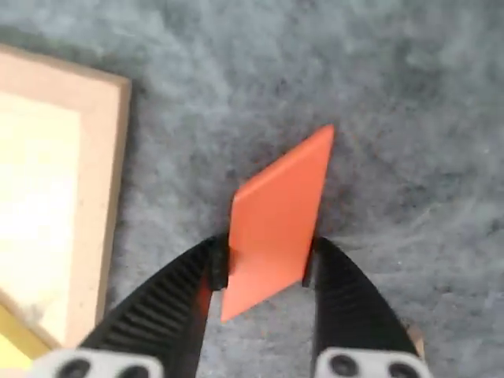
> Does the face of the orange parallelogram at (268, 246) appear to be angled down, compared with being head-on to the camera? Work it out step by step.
Normal (right, down, forward): (-0.01, 0.42, -0.91)
Result: Yes.
